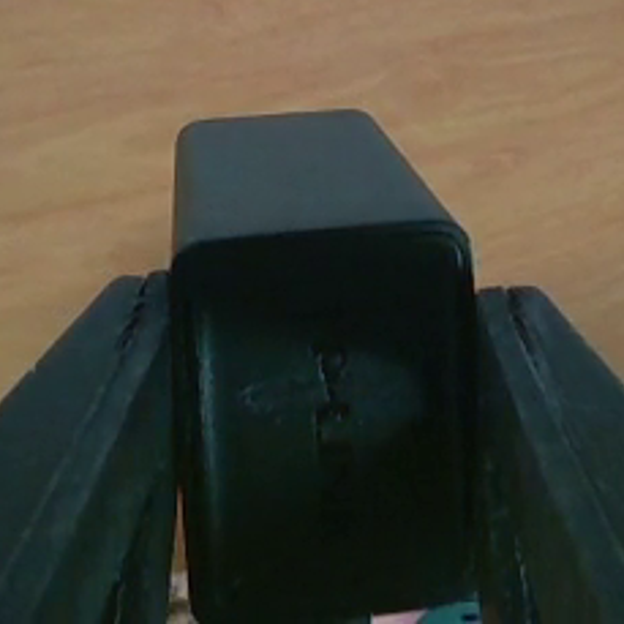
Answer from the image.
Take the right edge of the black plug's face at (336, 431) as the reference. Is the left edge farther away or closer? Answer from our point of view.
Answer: Closer
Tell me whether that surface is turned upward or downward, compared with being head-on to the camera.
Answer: Downward
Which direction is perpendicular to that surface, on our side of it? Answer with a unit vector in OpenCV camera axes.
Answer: (0.14, 0.26, -0.96)
